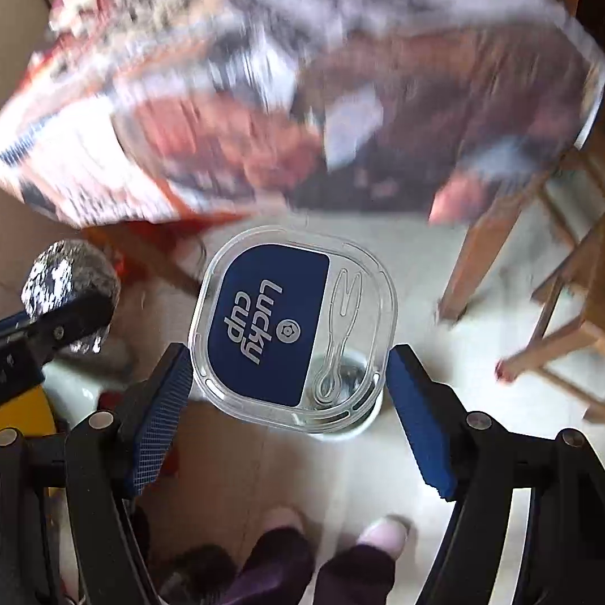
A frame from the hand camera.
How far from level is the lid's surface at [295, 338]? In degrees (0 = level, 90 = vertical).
25 deg
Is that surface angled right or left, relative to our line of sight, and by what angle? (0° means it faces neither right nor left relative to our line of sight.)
9 deg right
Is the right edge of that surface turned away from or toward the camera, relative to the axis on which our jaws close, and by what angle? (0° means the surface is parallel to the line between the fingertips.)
7 deg away from the camera
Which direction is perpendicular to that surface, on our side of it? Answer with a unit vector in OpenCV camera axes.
(0.18, -0.17, -0.97)
